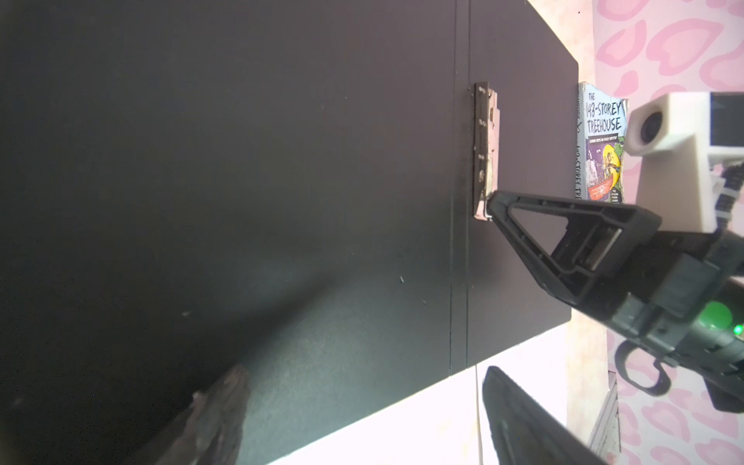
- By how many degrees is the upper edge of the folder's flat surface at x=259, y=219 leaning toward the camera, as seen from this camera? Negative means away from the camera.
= -3
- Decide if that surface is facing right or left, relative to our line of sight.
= Right
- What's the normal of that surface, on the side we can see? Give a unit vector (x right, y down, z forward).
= (0.64, -0.01, -0.77)
